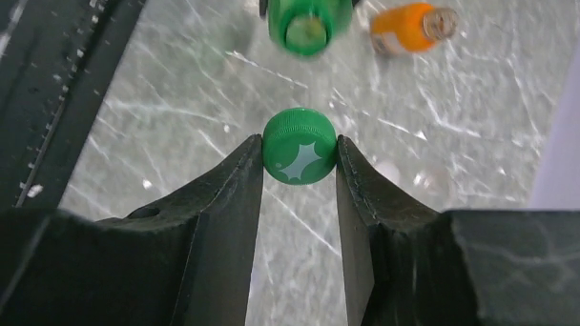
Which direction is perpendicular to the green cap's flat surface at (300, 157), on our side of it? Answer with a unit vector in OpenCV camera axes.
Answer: [-0.02, 0.63, -0.77]
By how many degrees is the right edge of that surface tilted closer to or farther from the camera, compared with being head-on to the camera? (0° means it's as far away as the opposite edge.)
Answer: 0 degrees
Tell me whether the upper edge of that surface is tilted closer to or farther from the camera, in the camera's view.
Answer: Closer to the camera
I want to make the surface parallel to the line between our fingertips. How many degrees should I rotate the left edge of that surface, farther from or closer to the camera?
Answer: Turn it 2 degrees farther from the camera
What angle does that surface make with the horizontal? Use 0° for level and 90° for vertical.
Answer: 34 degrees
